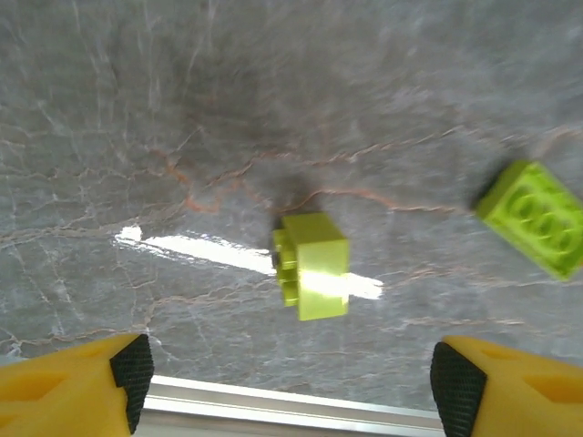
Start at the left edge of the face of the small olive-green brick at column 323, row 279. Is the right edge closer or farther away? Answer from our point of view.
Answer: Farther away.
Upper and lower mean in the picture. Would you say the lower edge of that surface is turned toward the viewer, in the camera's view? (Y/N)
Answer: N
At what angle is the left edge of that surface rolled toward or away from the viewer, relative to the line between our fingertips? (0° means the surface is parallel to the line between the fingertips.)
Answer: Toward by 11°.
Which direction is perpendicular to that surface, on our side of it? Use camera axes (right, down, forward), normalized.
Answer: x=0.18, y=0.32, z=-0.93
